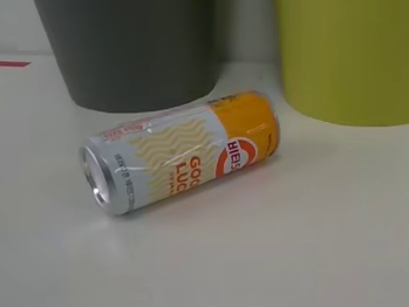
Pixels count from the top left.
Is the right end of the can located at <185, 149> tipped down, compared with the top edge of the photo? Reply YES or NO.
NO

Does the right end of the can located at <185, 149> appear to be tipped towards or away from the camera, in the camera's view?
Away from the camera.

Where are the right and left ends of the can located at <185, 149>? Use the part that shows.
<277, 118> and <88, 183>

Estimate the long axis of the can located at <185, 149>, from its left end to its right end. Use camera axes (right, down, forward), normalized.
(0.85, -0.31, 0.43)

